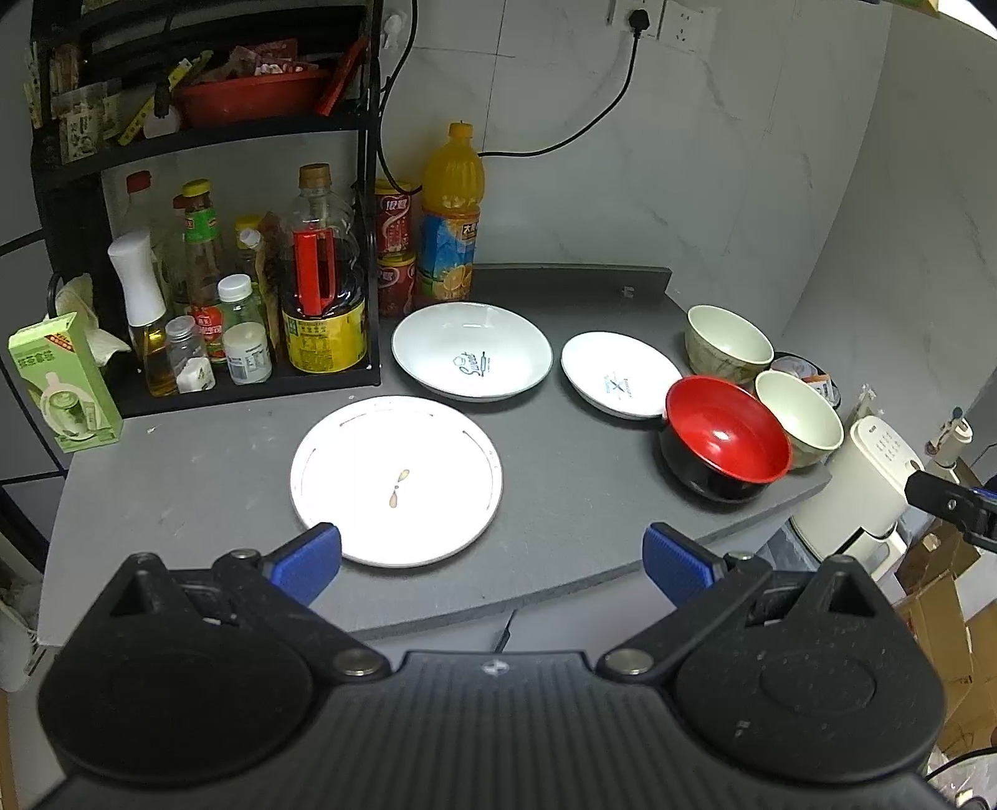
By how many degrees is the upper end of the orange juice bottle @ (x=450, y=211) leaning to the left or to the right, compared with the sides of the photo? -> 5° to the right
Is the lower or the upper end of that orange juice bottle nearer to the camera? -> The upper end
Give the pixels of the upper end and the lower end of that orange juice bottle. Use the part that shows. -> (x=459, y=122) and (x=443, y=302)
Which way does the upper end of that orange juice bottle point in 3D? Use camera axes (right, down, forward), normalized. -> [0.11, -0.82, -0.57]
